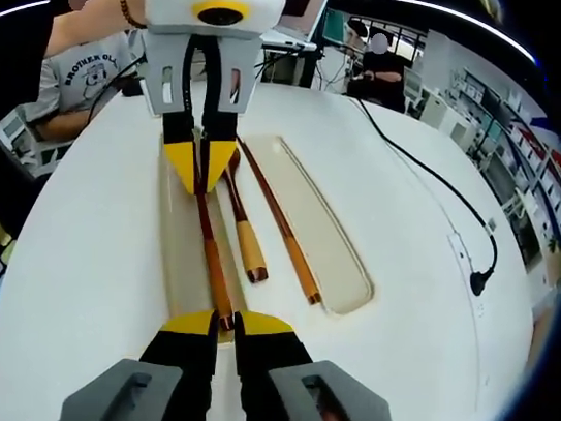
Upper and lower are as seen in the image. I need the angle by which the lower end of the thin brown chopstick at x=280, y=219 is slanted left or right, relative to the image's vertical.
25 degrees right
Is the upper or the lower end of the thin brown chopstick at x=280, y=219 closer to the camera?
the lower end
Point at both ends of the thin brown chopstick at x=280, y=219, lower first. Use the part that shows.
x=315, y=303 and x=239, y=137
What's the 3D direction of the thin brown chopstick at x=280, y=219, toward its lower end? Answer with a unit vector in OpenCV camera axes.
(0.37, 0.75, -0.55)
